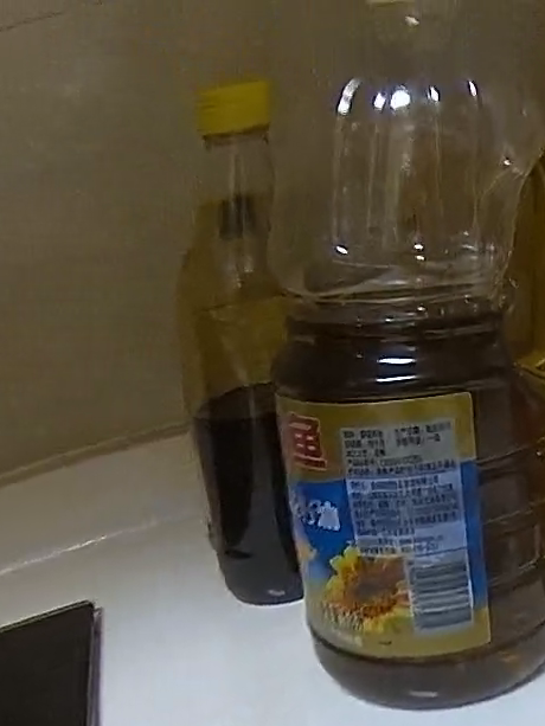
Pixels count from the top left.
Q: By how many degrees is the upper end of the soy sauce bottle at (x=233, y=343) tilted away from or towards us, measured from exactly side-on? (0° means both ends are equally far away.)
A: towards us by 7 degrees
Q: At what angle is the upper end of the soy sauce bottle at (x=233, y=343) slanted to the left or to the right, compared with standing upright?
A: to the right by 4 degrees
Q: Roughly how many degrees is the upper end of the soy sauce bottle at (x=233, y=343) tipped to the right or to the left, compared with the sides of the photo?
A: to the left by 2 degrees
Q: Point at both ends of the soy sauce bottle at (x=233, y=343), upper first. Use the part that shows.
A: (x=237, y=82) and (x=257, y=608)
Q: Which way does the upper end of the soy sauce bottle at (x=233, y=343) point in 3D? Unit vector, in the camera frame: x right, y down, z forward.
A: x=-0.08, y=-0.99, z=-0.14
